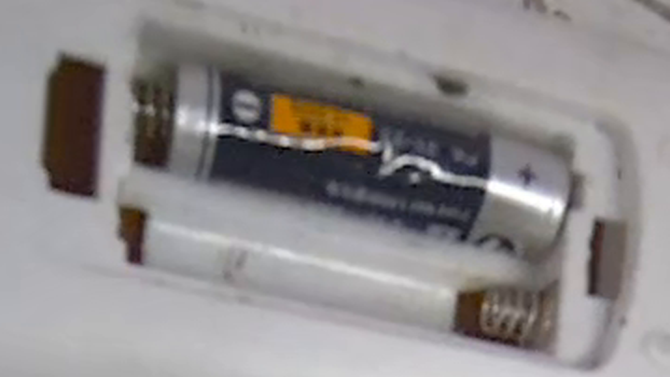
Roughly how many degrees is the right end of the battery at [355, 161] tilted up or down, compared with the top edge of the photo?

14 degrees down

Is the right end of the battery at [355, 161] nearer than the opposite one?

no

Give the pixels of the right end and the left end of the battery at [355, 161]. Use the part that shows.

[570, 214] and [131, 107]

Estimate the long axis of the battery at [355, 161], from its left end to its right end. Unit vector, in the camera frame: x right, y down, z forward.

[0.96, 0.18, 0.23]

